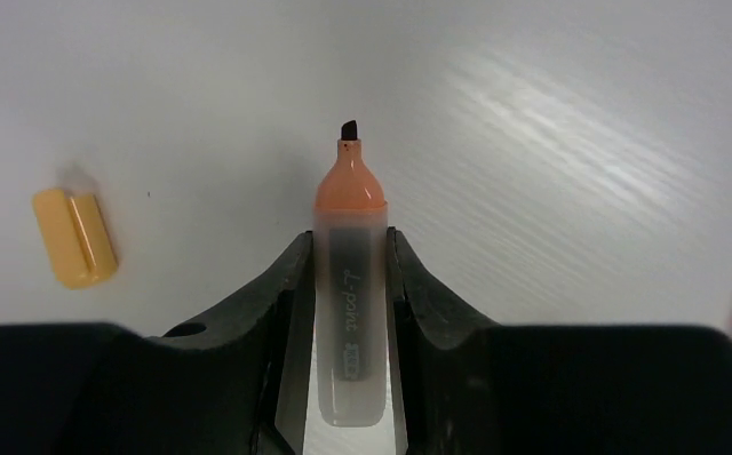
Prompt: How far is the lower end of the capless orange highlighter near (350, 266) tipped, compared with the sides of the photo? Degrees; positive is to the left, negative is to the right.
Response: -1

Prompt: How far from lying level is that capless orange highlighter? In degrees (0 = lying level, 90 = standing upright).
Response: 2°

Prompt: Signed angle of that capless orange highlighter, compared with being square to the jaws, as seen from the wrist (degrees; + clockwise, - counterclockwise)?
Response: 0

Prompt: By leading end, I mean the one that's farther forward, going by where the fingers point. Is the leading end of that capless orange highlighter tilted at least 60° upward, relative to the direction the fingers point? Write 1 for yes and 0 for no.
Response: 0

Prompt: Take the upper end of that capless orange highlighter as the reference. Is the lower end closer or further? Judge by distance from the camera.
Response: further

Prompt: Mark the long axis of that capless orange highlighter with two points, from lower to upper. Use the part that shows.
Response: (353, 426) and (348, 121)

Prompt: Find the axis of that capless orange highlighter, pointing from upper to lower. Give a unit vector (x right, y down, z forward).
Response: [0.01, 0.98, 0.22]

